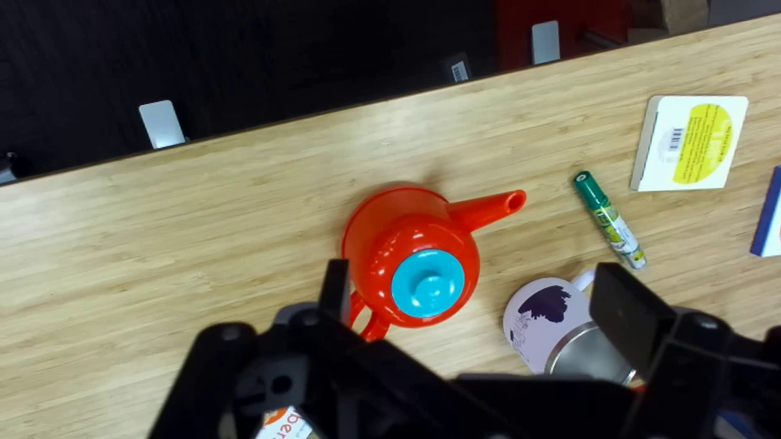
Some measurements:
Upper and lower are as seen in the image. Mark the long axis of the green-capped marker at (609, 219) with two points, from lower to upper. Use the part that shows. (641, 268) and (578, 172)
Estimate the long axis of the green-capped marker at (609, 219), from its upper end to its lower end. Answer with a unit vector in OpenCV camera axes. [0.62, 0.69, 0.36]
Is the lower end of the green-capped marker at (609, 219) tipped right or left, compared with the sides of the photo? Right.
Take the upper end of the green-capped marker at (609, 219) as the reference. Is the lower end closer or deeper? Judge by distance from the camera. Deeper.
